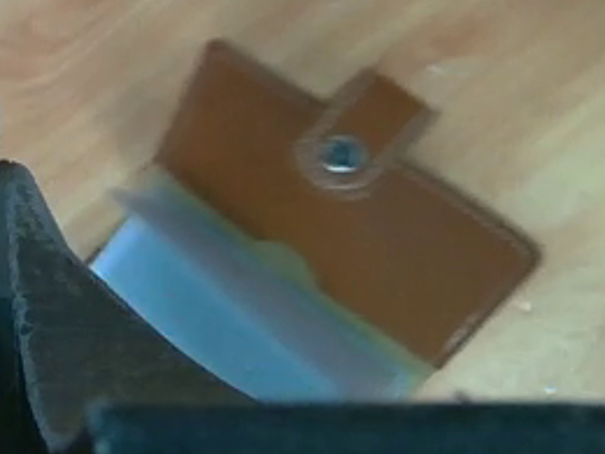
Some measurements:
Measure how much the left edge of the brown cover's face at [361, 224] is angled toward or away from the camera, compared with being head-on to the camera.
28° away.

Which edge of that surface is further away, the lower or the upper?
Lower.

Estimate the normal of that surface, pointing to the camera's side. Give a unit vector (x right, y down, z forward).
(-0.46, 0.43, -0.78)

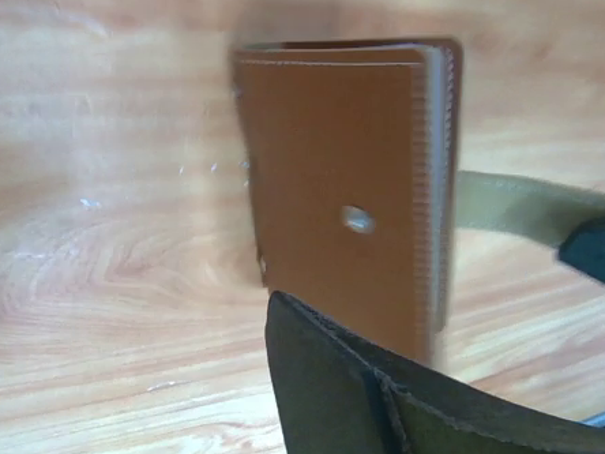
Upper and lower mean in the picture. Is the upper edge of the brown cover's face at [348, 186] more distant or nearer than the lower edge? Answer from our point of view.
Nearer.

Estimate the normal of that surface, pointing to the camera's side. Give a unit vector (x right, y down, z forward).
(-0.70, 0.34, -0.63)

